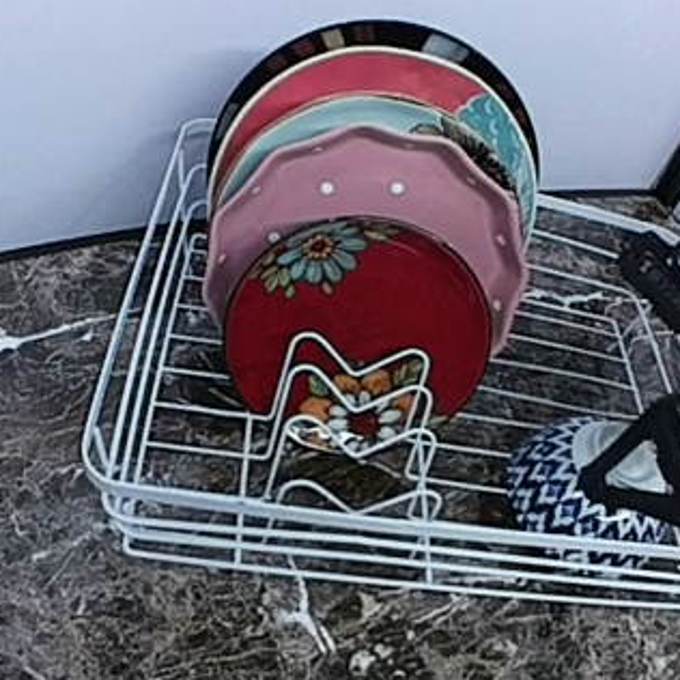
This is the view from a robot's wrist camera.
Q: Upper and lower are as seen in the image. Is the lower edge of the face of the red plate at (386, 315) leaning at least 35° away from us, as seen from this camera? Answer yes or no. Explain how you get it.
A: Normal (right, down, forward): [-0.07, 0.46, -0.88]
Result: no
